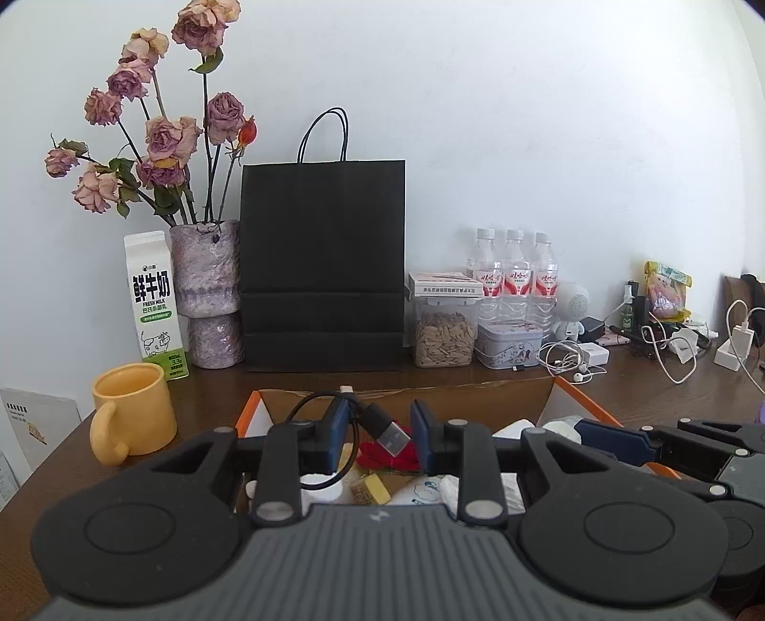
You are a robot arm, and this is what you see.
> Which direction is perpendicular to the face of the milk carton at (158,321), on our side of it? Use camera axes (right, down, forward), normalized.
(0.69, 0.17, -0.71)
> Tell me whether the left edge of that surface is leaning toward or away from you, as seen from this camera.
Toward
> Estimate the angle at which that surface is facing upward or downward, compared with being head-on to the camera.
Down by 11°
